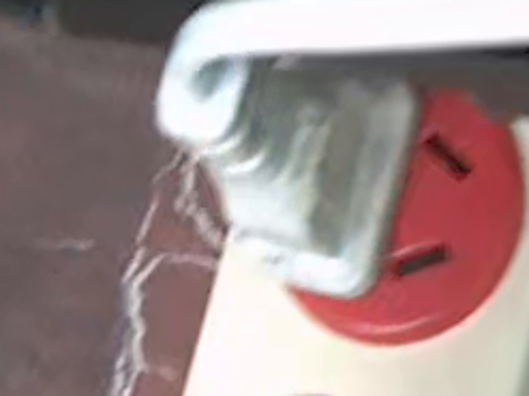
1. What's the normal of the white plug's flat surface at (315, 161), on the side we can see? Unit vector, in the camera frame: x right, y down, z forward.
[0.78, 0.16, -0.60]
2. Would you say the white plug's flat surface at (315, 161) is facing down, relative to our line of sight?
yes
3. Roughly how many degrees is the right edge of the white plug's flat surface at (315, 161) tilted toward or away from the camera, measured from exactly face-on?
away from the camera by 54 deg
